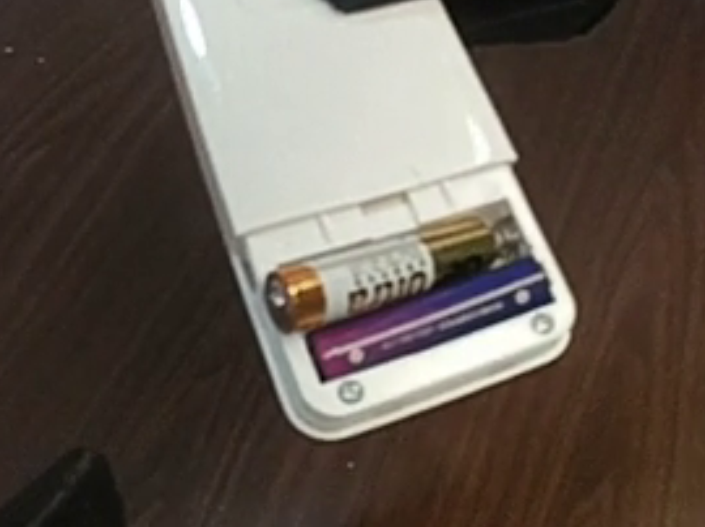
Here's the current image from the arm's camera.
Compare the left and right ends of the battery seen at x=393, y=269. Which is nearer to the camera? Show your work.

Ends: left x=269, y=309; right x=515, y=225
Axis, right to left (right, down, forward): [-0.87, 0.28, -0.41]
Result: the left end

